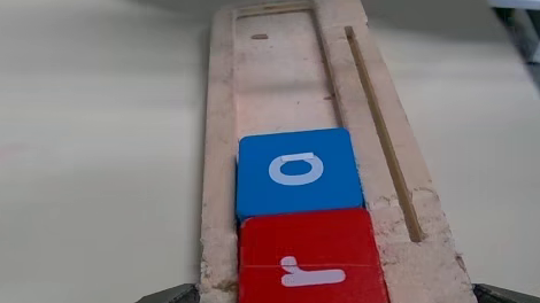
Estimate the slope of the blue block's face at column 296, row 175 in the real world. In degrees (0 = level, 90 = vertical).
4°
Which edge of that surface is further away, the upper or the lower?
Upper
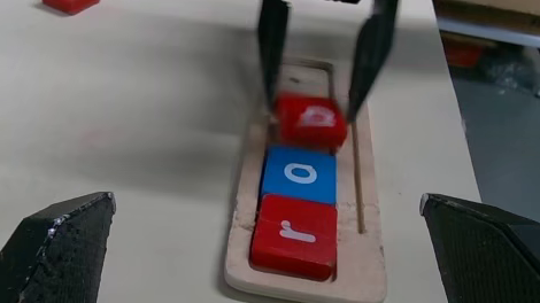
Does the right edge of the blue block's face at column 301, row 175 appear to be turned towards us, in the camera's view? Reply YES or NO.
NO
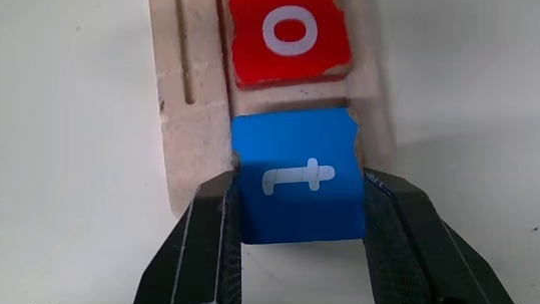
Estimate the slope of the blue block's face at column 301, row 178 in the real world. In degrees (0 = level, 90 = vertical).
5°
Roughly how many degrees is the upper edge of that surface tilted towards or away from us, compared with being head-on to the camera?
Away by 2°
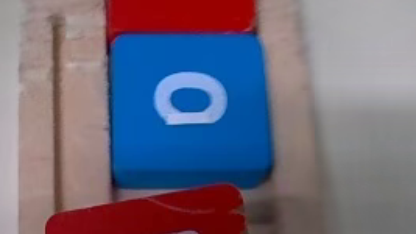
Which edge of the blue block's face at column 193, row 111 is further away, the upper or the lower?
Upper
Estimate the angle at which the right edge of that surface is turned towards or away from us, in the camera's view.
Away by 7°
